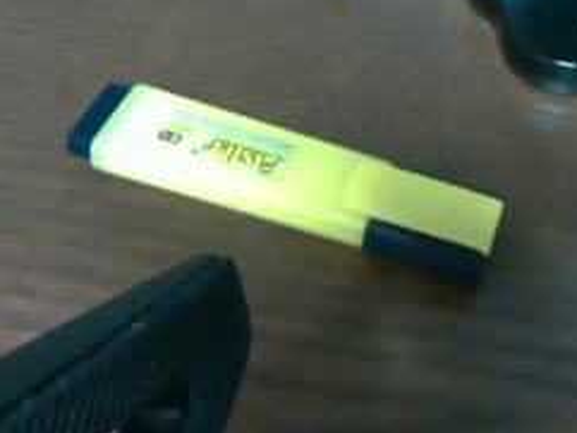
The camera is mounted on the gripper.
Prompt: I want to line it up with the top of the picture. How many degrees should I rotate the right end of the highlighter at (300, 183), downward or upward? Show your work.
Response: Ends: right (492, 243); left (79, 114)
Result: turn it 17° upward

